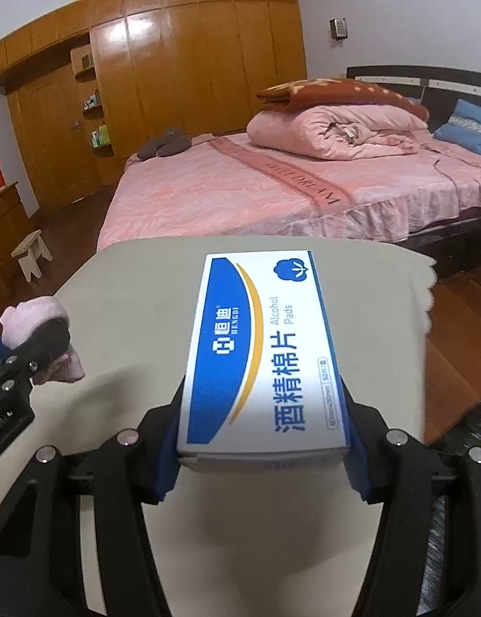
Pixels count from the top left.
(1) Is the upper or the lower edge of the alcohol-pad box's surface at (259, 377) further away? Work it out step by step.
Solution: Normal (right, down, forward): x=-0.08, y=-0.68, z=-0.73
Result: upper
